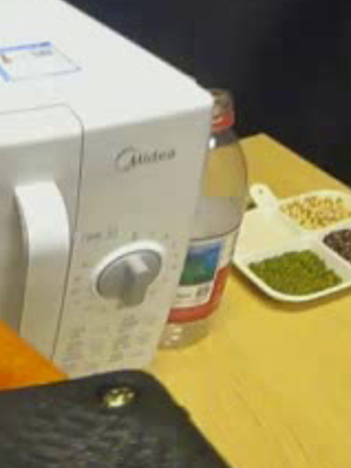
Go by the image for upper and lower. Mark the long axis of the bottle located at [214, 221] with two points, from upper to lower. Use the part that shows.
[232, 89] and [182, 349]
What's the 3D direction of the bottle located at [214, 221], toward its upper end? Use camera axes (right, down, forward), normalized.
(0.08, -0.86, -0.50)
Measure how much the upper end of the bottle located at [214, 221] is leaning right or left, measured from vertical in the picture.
right by 11°
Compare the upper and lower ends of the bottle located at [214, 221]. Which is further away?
lower
